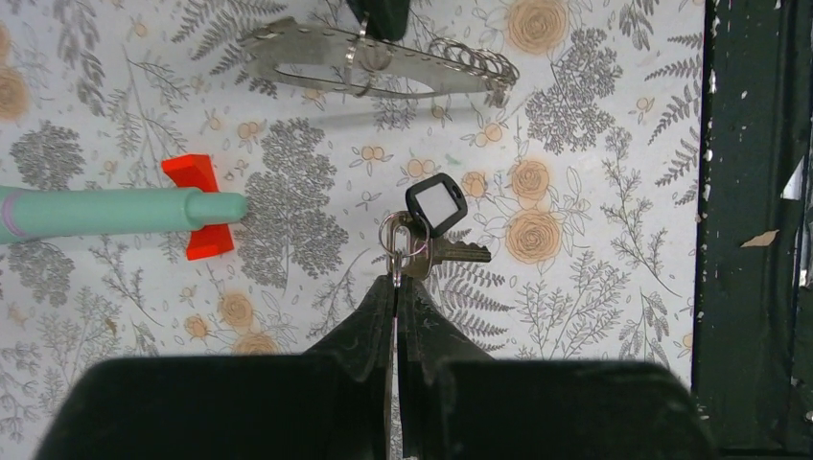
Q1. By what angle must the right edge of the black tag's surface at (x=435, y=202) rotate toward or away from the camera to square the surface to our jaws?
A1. Turn it 44° toward the camera.

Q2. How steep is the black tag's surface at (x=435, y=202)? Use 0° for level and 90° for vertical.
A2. 65°.

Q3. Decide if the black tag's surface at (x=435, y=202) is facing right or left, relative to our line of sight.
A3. Right.

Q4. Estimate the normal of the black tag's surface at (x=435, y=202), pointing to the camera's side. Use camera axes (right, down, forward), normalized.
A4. x=0.70, y=-0.45, z=-0.56

